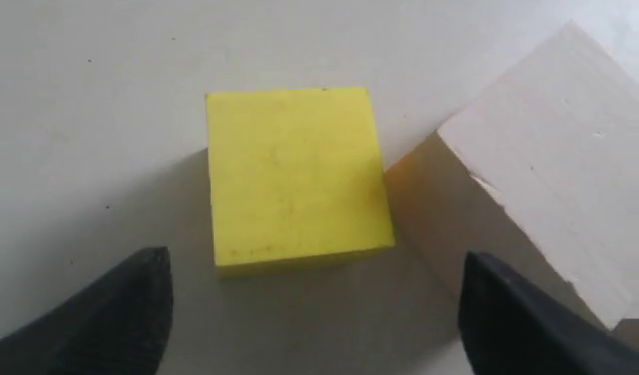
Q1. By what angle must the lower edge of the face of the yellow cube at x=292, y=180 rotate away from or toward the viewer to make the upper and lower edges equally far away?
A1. Turn it away from the viewer by 15 degrees

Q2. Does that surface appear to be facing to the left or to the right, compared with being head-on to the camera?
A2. Right

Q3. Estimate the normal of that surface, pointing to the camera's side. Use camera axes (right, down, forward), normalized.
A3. x=0.19, y=-0.24, z=-0.95

